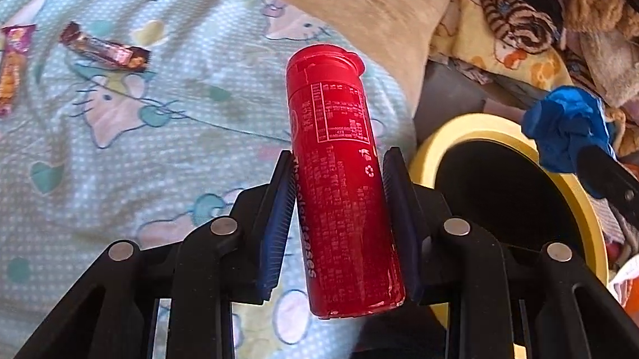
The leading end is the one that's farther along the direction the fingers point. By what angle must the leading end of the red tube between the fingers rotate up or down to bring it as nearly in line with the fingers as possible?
turn it down by 45°

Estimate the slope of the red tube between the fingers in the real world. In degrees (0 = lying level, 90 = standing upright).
14°

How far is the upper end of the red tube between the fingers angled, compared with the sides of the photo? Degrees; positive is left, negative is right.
8

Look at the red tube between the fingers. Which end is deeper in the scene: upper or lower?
upper

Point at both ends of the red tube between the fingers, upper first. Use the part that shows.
(319, 44) and (359, 317)

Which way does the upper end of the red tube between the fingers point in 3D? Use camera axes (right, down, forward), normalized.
(-0.12, -0.96, 0.24)

